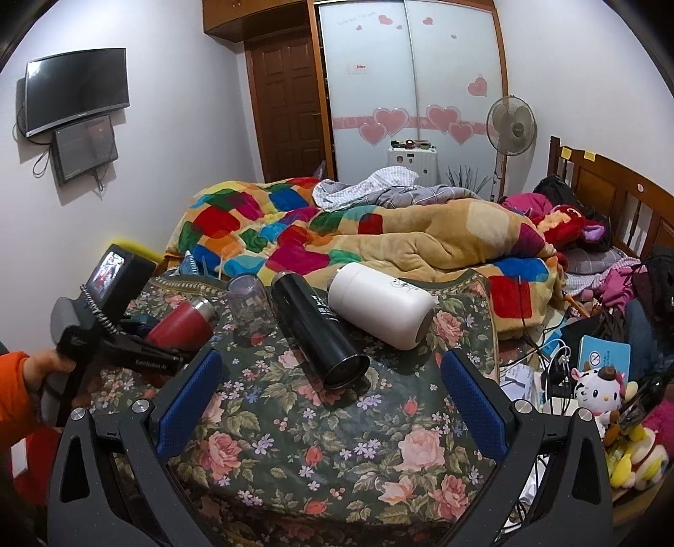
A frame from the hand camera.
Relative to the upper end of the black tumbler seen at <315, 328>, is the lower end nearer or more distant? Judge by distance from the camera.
Nearer
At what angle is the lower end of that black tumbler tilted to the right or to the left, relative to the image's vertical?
Right by 34 degrees
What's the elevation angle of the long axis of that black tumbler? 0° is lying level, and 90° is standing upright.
0 degrees
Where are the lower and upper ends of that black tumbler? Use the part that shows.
<353, 382> and <278, 273>
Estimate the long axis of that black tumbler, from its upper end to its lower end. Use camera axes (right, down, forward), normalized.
x=0.48, y=0.49, z=-0.73
